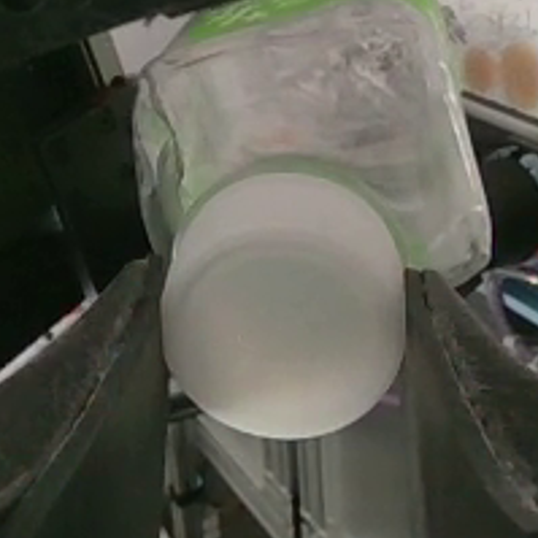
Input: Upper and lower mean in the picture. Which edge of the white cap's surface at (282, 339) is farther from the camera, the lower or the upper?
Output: The lower edge.
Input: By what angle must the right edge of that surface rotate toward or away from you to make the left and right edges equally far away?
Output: Turn it away from me by 6 degrees.
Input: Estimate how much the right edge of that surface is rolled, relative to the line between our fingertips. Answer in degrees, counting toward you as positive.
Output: 4
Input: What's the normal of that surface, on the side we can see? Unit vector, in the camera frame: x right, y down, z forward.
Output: [-0.10, 0.42, -0.90]
